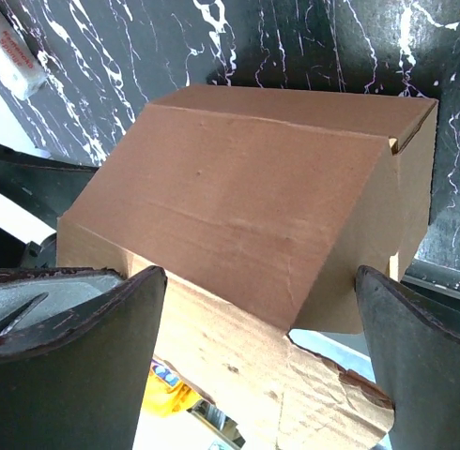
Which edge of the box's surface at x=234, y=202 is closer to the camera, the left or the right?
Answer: Right
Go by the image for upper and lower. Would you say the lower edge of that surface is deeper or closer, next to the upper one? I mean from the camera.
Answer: Closer
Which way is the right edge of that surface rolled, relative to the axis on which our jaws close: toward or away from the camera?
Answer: Toward
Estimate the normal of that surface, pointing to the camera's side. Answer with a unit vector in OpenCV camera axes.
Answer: [-0.47, -0.51, -0.72]
